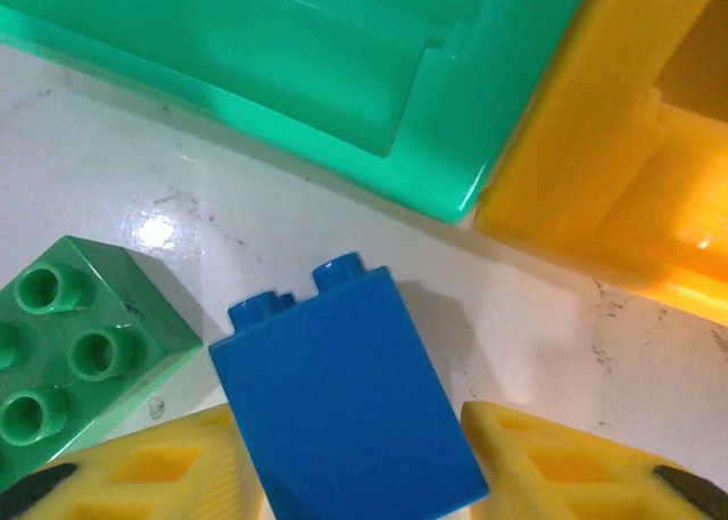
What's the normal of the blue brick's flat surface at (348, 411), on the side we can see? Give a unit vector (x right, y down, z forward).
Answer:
[-0.01, -0.07, -1.00]
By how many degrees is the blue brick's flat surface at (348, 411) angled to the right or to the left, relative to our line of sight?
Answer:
left by 3 degrees
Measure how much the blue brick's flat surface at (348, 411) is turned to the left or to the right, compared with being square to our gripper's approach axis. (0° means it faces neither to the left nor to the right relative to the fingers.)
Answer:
0 degrees
